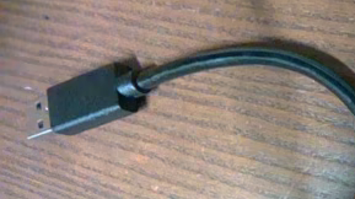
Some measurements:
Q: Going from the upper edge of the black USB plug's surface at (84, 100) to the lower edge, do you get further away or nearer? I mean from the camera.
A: nearer
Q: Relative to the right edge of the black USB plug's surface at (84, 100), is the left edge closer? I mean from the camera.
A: no
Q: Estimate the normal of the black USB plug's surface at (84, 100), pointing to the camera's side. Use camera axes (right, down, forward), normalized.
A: (-0.66, -0.24, -0.71)
